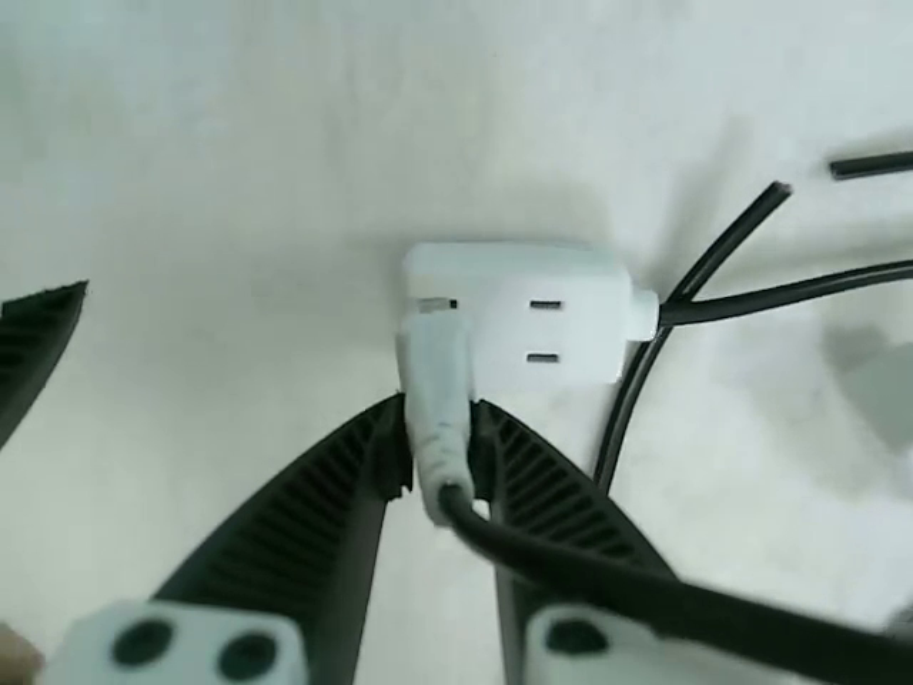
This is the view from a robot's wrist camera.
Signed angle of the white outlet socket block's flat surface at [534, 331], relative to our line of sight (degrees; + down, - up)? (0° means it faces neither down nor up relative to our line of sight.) 20
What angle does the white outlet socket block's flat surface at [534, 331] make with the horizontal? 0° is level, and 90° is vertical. 0°.
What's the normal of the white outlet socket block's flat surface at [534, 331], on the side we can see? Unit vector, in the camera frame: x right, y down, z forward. x=-0.04, y=0.36, z=-0.93
